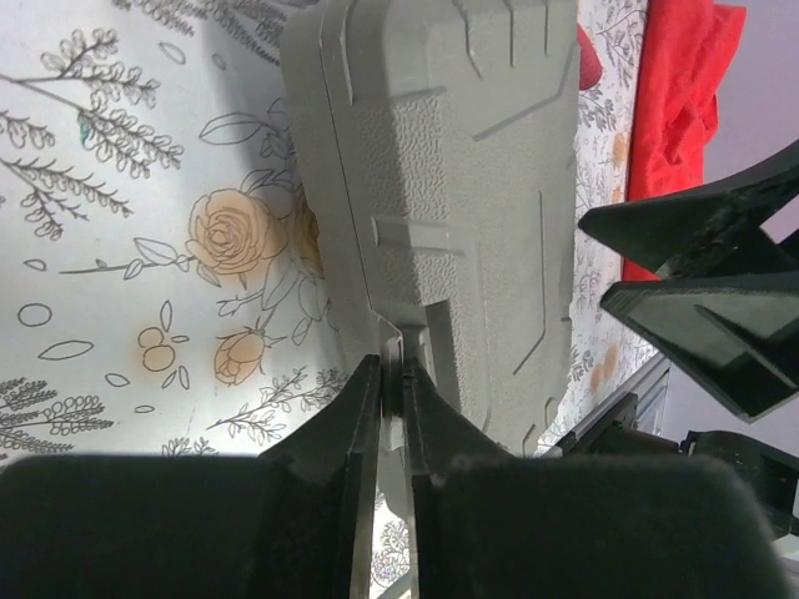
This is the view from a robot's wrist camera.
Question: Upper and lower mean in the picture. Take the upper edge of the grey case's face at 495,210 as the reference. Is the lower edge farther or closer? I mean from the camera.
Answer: Farther.

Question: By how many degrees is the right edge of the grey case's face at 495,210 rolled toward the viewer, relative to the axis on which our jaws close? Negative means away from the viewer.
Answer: -53

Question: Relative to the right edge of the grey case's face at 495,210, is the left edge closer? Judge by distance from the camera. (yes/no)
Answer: Yes.

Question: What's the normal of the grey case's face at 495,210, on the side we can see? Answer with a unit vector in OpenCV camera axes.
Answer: x=0.80, y=0.18, z=-0.57

